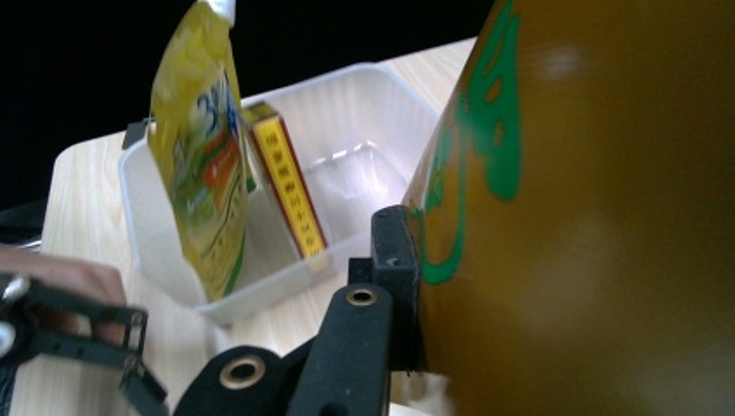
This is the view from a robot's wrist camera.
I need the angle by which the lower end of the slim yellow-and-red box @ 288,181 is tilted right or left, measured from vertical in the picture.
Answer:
21° right.
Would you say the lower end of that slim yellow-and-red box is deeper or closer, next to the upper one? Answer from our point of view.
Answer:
Deeper.
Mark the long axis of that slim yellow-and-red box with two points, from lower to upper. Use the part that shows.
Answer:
317,254 and 258,104
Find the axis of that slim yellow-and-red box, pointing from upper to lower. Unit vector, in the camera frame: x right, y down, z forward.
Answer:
[0.23, 0.82, 0.53]
